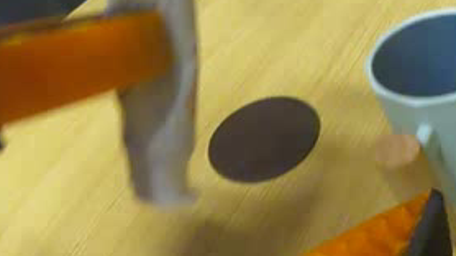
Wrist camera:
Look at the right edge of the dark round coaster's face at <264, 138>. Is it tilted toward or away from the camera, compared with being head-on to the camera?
Toward.
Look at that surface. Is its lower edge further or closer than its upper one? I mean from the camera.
Closer.
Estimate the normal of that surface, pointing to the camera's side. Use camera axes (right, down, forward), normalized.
x=-0.48, y=-0.65, z=-0.59
